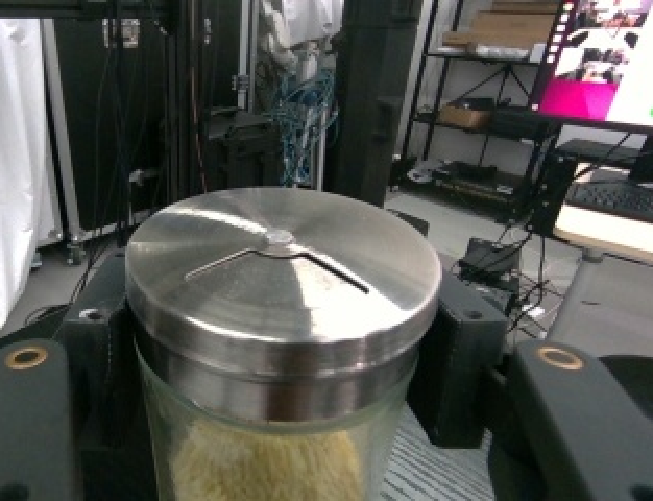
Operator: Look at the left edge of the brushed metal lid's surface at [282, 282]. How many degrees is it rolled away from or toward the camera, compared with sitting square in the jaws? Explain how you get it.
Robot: Normal (right, down, forward): [0.13, -0.84, -0.52]
Line between the fingertips: [0.97, 0.00, 0.23]
Result: 0°
